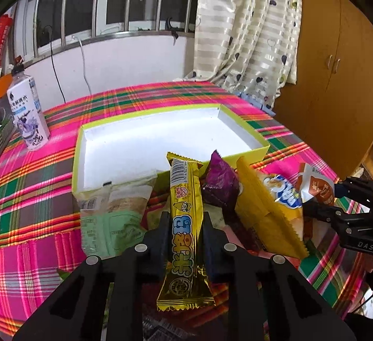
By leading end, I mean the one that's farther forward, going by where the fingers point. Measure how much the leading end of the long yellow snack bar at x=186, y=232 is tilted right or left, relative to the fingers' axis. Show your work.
Ends: upper x=186, y=152; lower x=185, y=311
Axis, lower to upper (right, down, forward): x=0.00, y=-0.76, z=0.65
Fingers: x=-0.03, y=-0.23, z=0.97
Result: Right by 1 degree.
